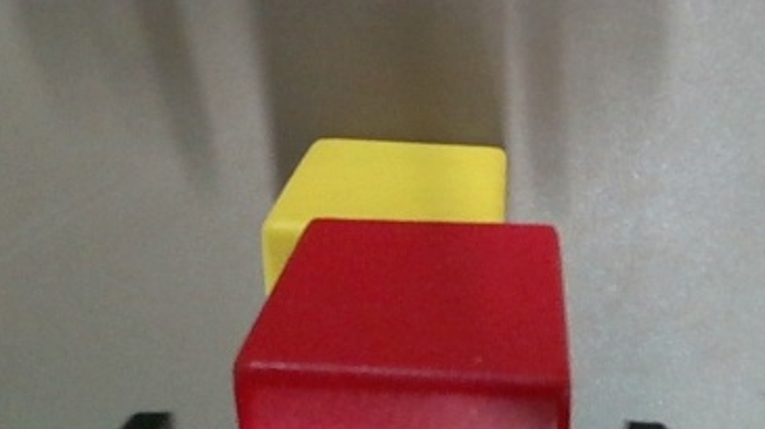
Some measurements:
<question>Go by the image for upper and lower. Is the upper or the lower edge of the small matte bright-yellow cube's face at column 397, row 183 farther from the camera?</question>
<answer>the upper edge</answer>
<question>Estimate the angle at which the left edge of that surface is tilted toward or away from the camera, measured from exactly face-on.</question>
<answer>5° toward the camera</answer>
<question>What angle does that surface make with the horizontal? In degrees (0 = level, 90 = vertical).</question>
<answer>90°</answer>
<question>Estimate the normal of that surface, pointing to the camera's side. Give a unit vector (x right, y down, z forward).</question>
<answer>x=0.03, y=-0.89, z=-0.46</answer>
